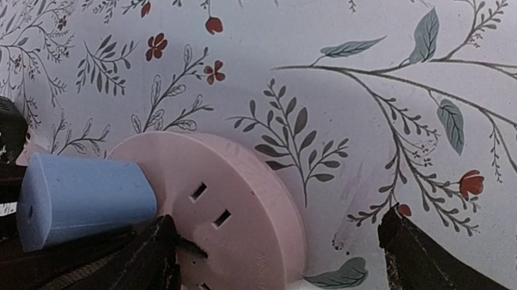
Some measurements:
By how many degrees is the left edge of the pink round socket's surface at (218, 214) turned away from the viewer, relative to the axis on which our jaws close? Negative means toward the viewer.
16
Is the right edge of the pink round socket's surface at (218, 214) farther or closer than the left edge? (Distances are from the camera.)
closer
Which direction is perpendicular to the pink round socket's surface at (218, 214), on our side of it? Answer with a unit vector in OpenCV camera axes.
x=-0.35, y=0.02, z=-0.94
